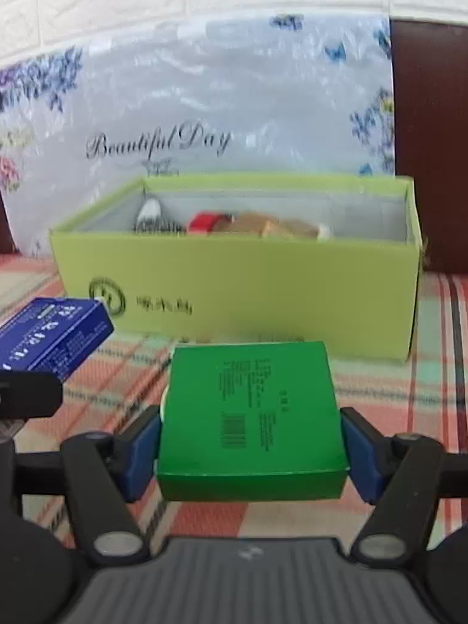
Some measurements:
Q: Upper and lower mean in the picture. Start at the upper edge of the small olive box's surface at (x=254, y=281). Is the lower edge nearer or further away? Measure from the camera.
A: Further away.
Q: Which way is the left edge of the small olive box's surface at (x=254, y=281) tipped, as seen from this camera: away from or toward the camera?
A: Away.
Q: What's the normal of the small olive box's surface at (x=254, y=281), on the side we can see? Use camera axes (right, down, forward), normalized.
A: [-0.32, 0.52, -0.79]
